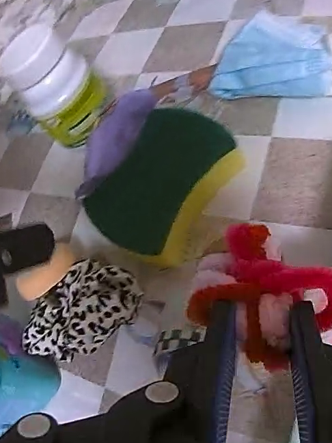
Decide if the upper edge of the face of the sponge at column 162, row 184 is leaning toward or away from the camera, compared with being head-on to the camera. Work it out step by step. Normal (right, down, forward): x=-0.42, y=-0.38, z=-0.82
Result: Away
